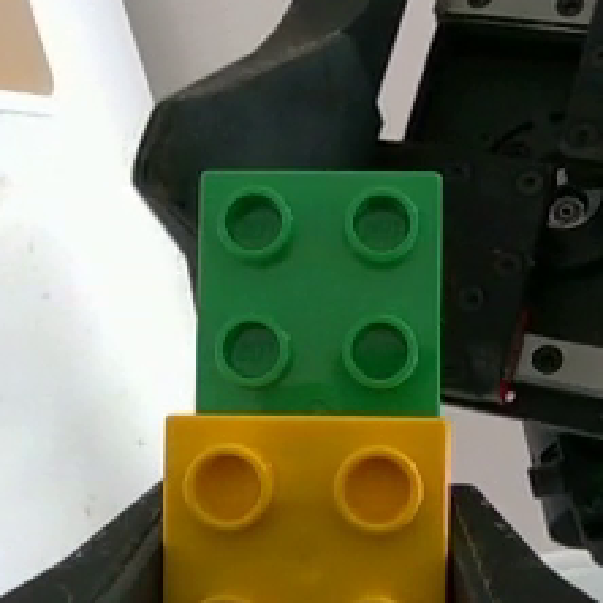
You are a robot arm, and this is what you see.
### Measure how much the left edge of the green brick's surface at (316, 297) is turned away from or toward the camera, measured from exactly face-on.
1 degree away

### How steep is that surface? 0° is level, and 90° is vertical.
76 degrees

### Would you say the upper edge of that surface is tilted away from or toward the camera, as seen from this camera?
away

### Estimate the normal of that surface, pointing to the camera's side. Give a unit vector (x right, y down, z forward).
x=-0.03, y=-0.20, z=-0.98

